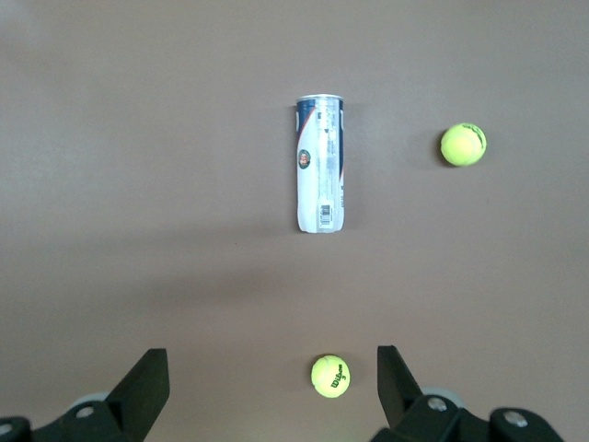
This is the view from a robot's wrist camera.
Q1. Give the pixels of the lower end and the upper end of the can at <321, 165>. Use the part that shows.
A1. <321, 232> and <320, 94>

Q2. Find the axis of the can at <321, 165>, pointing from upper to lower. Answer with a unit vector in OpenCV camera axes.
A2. x=0.02, y=0.99, z=0.12

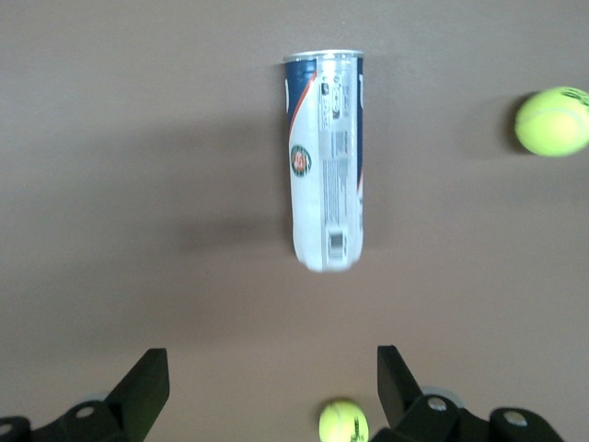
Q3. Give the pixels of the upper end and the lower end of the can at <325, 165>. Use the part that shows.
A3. <323, 50> and <326, 271>

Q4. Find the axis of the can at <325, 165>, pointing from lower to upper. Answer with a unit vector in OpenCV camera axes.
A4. x=-0.04, y=-0.94, z=-0.34

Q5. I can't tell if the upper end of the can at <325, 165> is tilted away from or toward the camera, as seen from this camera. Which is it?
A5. Toward

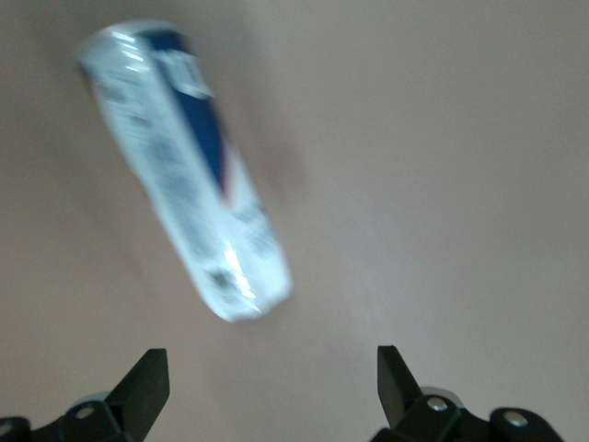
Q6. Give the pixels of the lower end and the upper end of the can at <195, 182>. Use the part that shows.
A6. <265, 313> and <112, 25>

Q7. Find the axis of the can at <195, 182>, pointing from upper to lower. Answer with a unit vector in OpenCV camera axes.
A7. x=0.40, y=0.87, z=0.27

